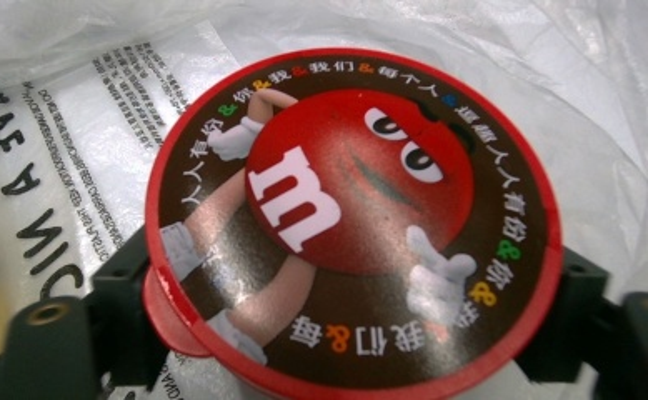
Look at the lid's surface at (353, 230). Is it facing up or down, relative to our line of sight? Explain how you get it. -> Normal (right, down, forward): [0.07, -0.45, -0.89]
Result: up
